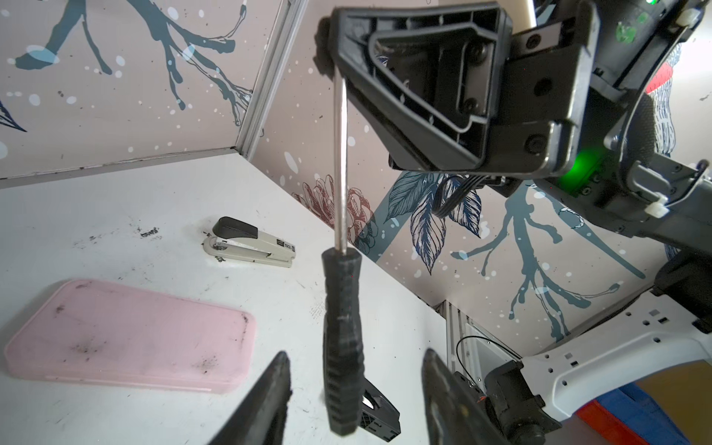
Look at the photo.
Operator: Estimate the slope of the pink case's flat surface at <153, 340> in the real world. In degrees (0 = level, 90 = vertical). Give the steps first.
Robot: Normal (right, down, forward): x=0.51, y=-0.73, z=-0.46
Up: x=0.51, y=-0.73, z=-0.45
Result: 0°.
